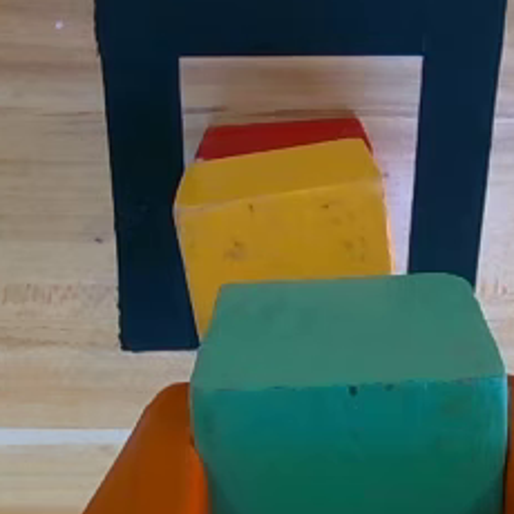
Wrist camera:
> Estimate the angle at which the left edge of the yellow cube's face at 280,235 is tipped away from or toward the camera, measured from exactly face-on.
0°
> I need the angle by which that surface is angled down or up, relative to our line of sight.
15° down
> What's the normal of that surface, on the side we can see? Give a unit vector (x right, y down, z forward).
(-0.03, 0.28, -0.96)
